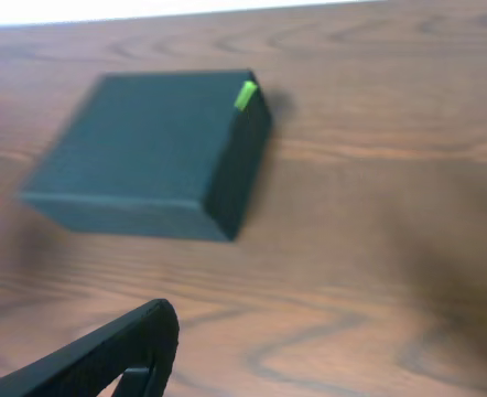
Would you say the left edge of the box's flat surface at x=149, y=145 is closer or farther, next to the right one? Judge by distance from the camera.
Farther

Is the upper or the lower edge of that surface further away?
The upper edge

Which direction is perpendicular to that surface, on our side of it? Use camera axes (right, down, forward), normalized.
x=-0.35, y=-0.51, z=-0.78

